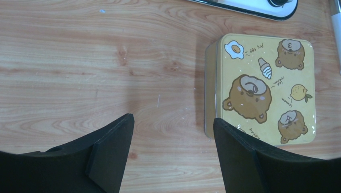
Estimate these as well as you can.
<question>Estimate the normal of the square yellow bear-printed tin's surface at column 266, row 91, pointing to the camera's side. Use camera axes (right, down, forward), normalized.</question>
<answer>(0.20, -0.03, -0.98)</answer>
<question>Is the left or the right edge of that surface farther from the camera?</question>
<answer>Right</answer>
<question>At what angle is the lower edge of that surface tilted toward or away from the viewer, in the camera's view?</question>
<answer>4° toward</answer>
